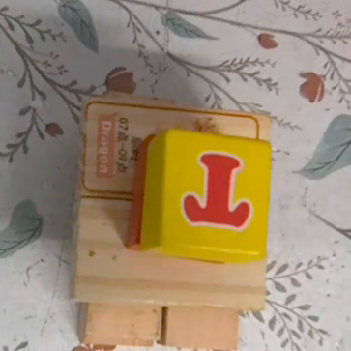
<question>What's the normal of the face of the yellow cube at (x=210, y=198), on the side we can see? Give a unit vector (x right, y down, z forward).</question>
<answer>x=0.26, y=-0.17, z=-0.95</answer>
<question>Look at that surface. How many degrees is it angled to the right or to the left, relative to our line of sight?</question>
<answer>18 degrees to the right</answer>
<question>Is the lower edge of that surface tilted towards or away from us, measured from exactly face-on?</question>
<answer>towards us</answer>
